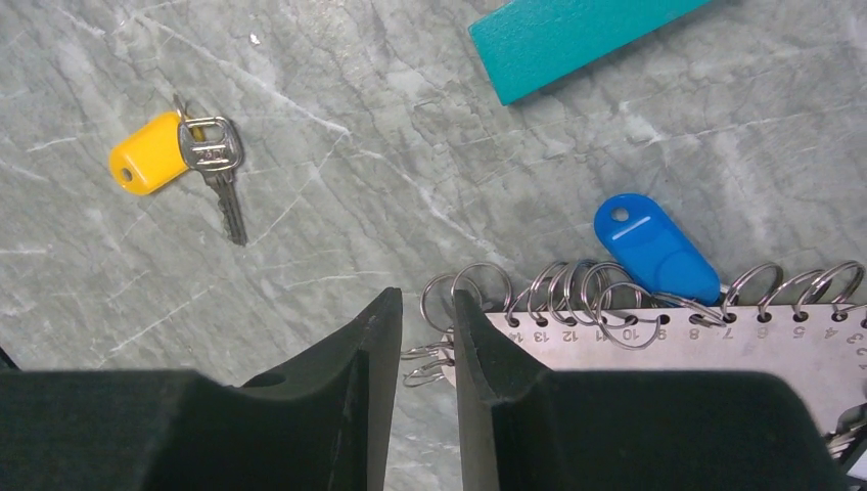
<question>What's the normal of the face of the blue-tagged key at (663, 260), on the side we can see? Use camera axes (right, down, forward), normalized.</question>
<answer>(-0.29, 0.37, -0.88)</answer>
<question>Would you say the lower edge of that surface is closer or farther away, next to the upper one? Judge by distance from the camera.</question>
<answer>farther away</answer>
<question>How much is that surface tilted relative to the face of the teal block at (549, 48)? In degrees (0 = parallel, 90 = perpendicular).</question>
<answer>3°</answer>
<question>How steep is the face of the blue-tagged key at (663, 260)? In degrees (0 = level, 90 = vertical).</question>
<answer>3°</answer>
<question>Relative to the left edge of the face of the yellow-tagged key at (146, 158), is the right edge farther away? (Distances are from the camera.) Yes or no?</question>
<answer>no</answer>
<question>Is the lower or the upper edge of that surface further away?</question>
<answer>the lower edge</answer>
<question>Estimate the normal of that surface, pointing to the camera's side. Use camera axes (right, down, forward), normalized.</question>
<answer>(-0.20, 0.37, -0.91)</answer>
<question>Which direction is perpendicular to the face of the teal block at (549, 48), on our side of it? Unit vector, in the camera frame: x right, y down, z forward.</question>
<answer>(-0.25, 0.35, -0.90)</answer>
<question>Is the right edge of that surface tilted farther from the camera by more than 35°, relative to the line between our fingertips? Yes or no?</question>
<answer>no</answer>
